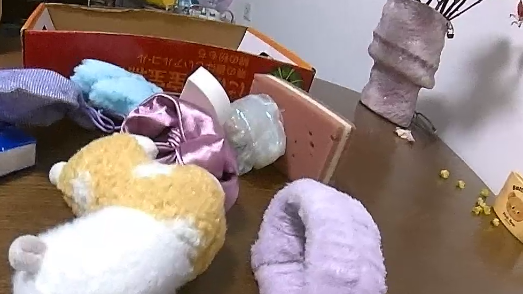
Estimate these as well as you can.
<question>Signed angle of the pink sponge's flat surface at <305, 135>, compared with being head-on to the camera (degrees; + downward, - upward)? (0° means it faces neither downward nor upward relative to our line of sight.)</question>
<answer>4</answer>
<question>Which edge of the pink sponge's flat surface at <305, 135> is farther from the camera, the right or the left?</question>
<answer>left</answer>
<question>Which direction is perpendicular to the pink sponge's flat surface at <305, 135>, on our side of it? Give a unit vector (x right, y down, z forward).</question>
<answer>x=-0.67, y=0.09, z=-0.74</answer>
